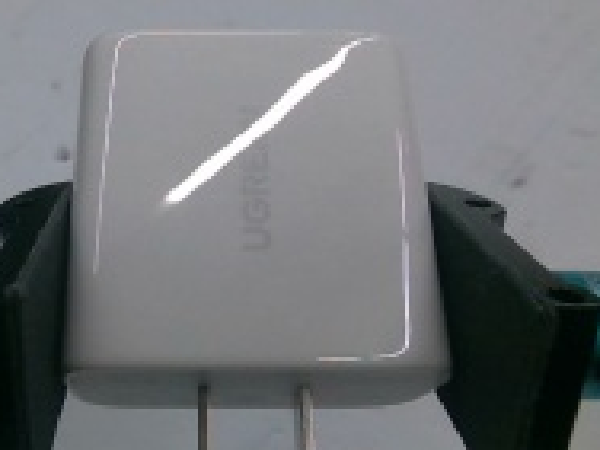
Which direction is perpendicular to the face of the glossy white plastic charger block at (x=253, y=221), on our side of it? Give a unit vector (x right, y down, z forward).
x=0.12, y=-0.40, z=-0.91
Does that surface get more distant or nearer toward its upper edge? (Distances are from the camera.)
More distant
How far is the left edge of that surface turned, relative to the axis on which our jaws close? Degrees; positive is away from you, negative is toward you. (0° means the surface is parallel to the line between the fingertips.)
2
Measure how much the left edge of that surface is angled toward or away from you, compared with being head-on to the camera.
4 degrees toward
